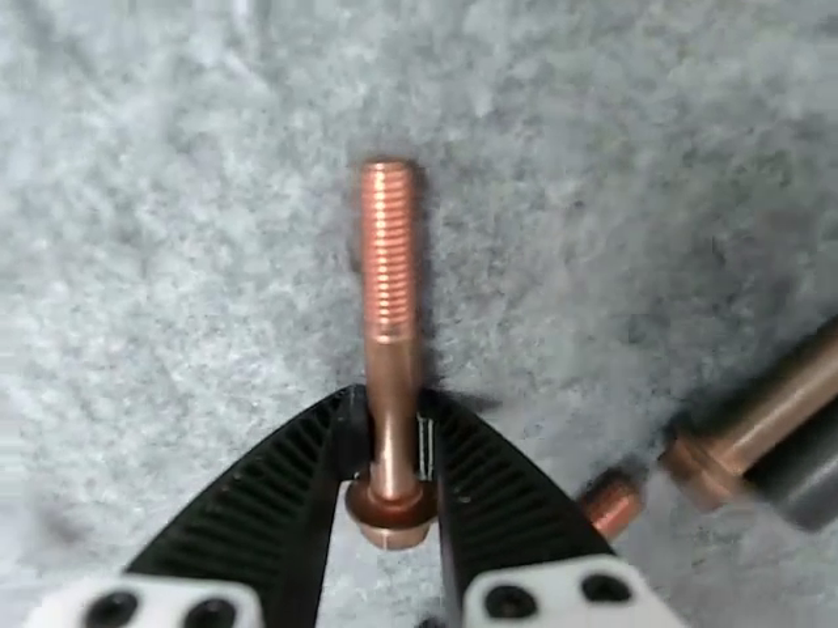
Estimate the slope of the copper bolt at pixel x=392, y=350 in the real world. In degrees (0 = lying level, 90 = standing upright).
10°
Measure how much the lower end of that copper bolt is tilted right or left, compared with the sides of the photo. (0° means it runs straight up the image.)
1° right
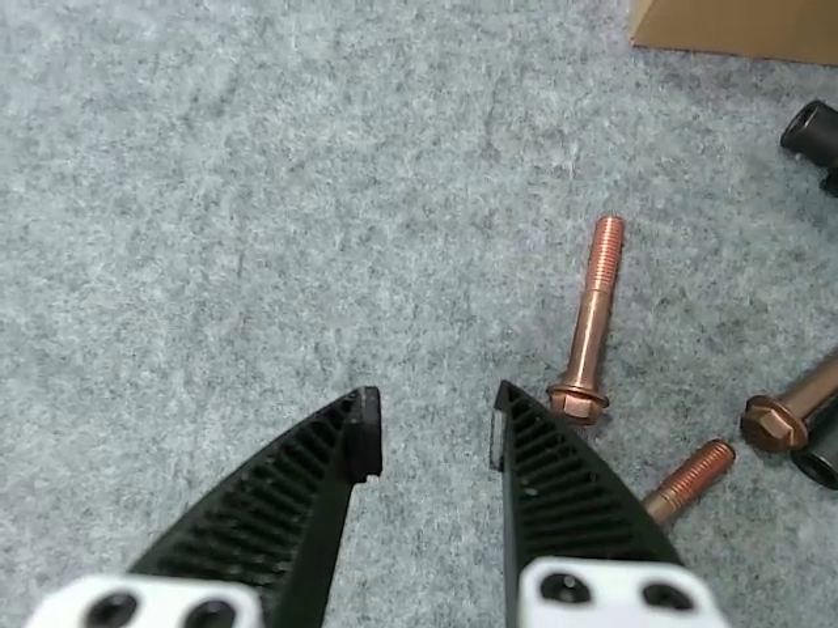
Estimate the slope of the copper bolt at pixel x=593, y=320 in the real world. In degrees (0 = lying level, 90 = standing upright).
8°
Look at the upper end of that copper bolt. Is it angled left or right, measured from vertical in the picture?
Right
